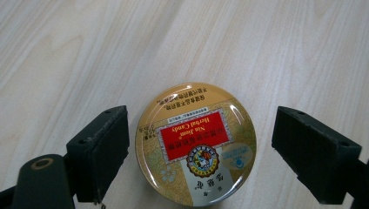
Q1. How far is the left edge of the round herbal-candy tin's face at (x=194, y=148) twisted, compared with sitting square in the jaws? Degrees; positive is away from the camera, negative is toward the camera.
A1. -3

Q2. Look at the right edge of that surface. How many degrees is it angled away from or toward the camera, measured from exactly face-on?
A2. Away by 6°

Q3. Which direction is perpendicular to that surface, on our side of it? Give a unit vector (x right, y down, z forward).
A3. x=0.05, y=-0.20, z=-0.98

